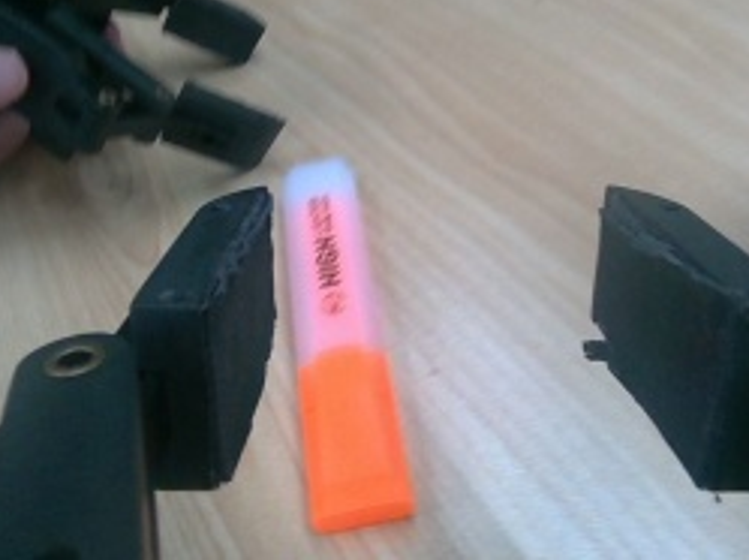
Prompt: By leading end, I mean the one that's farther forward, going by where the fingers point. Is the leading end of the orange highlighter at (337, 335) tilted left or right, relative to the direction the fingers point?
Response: Left.

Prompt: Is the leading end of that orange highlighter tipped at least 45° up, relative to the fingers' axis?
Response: No.

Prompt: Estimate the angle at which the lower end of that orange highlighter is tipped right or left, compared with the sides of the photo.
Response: Right by 8°.

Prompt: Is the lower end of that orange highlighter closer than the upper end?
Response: Yes.

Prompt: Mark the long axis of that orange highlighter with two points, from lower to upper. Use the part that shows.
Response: (363, 526) and (313, 162)

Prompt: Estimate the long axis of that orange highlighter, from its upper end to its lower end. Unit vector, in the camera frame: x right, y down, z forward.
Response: [0.16, 0.81, -0.57]

